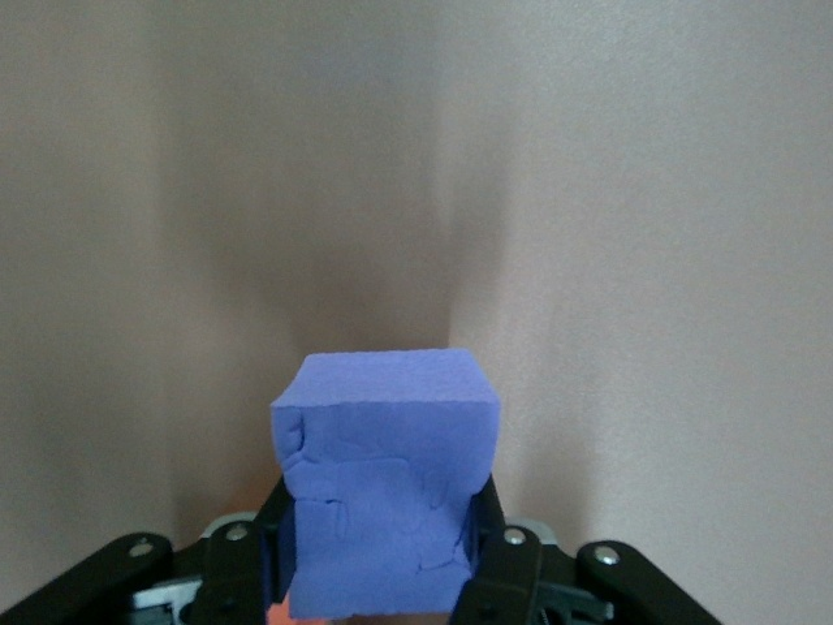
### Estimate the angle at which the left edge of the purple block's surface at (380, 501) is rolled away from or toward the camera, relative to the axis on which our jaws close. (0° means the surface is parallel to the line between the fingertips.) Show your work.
Normal (right, down, forward): (0.06, 0.21, -0.98)
Line between the fingertips: (1.00, -0.02, -0.01)
Result: Toward by 4 deg.

